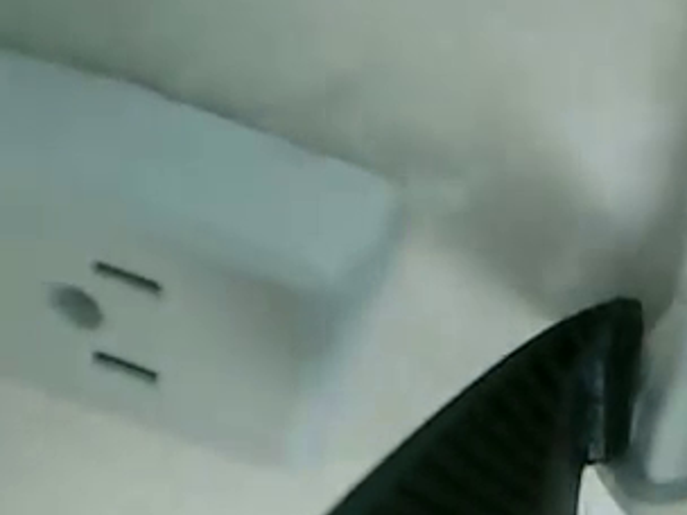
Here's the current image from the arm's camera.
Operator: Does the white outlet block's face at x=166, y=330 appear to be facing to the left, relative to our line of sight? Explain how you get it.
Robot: Normal (right, down, forward): x=-0.36, y=0.52, z=-0.77
Result: yes
